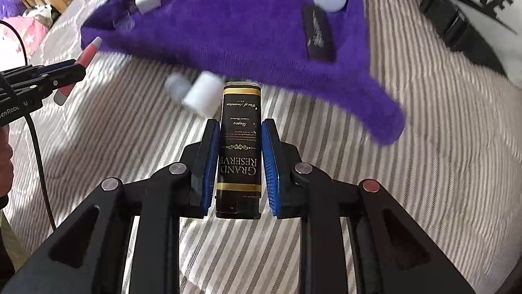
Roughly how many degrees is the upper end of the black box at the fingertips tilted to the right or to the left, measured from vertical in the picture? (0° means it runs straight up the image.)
right by 2 degrees
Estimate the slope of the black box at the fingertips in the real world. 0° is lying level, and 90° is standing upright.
2 degrees
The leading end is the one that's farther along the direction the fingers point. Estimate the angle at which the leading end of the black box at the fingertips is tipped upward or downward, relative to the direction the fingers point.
up by 39 degrees
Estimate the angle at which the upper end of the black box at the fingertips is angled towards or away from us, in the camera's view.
away by 16 degrees
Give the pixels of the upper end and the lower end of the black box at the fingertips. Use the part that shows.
242,82 and 237,219
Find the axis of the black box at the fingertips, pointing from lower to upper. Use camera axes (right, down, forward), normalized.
[-0.01, -0.96, 0.27]
